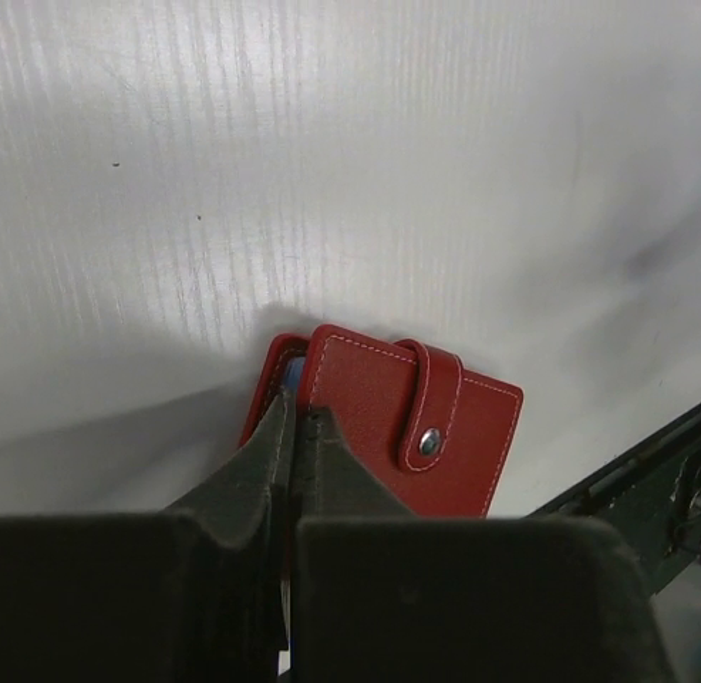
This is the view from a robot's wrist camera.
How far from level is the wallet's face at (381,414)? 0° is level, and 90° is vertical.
3 deg
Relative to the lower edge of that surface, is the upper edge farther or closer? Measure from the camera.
closer
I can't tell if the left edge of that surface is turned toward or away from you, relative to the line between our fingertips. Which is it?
toward
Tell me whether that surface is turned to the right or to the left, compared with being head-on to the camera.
right
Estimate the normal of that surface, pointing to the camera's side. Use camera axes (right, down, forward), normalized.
[0.57, 0.25, -0.78]
